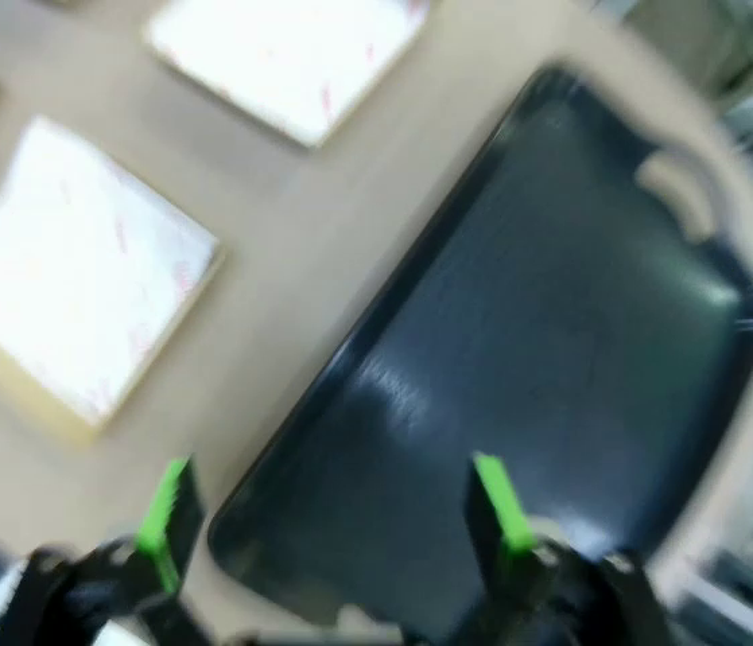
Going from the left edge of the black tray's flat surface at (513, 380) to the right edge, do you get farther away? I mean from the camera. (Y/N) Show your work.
Normal (right, down, forward): [0.19, 0.01, -0.98]
Result: Y
